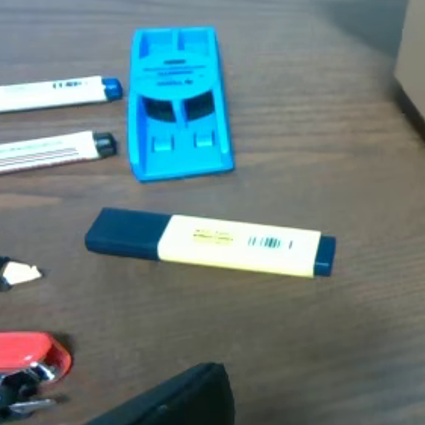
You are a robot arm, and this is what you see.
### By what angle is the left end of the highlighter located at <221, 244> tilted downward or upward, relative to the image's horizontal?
7° up.

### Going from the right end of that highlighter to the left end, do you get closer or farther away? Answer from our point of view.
Farther away.

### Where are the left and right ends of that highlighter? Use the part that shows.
<87, 227> and <334, 258>

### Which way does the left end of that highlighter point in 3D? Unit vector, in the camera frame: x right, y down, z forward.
(-0.94, -0.13, 0.32)

